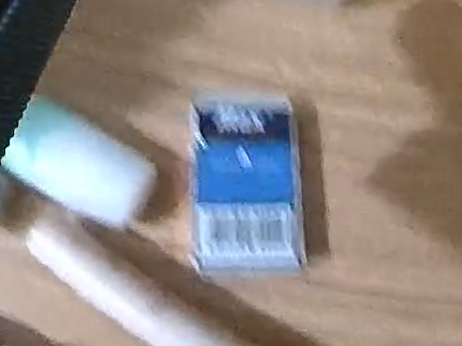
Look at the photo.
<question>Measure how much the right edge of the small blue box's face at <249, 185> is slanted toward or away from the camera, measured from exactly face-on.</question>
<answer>1 deg toward the camera</answer>
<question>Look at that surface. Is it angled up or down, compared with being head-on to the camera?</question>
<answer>up</answer>
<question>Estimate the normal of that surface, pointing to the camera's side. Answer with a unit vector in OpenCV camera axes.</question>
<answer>(-0.04, -0.20, -0.98)</answer>
